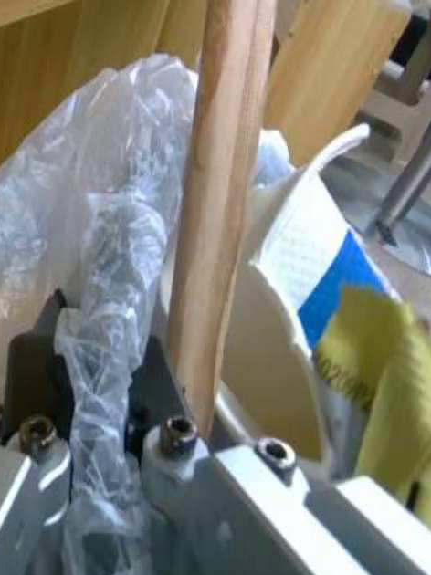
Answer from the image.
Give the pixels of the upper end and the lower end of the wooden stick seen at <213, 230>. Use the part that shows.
<245, 0> and <184, 430>
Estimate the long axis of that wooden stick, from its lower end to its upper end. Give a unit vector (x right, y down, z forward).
x=0.17, y=-0.98, z=-0.12
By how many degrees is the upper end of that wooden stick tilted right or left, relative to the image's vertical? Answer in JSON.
{"direction": "right", "degrees": 8}
